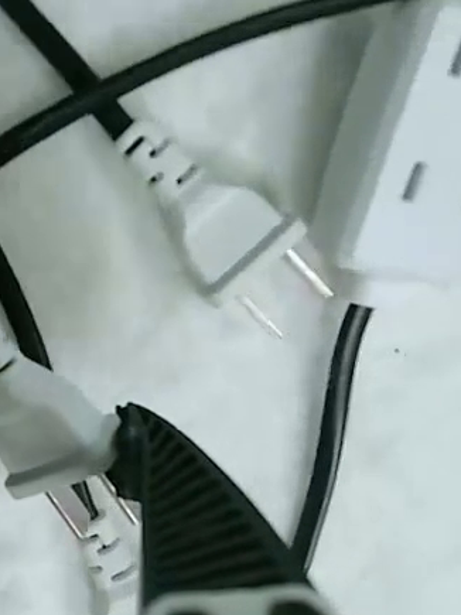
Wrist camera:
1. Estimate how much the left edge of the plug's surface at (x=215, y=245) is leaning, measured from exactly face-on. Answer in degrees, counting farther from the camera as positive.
-8
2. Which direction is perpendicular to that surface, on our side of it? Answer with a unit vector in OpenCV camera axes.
[0.17, 0.09, -0.98]
